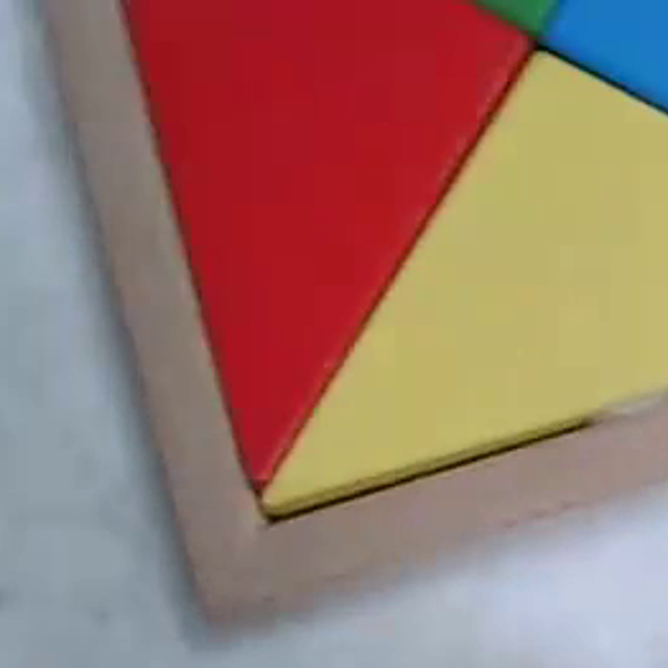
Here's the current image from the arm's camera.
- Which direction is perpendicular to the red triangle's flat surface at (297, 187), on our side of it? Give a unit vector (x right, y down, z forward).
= x=-0.25, y=-0.34, z=-0.91
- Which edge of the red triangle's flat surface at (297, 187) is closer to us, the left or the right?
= Right.
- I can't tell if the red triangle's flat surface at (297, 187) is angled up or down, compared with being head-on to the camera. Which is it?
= Up.
